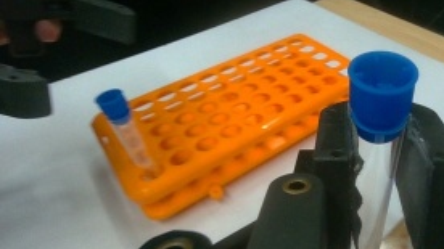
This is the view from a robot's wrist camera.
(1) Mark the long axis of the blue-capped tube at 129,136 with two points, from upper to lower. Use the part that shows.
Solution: 106,91 and 152,178
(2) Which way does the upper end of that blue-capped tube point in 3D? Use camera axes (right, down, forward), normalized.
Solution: [-0.14, -0.65, -0.74]
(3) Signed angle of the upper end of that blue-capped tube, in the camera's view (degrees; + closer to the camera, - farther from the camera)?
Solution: 46
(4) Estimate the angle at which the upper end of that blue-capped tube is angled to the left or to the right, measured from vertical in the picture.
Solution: 28 degrees left
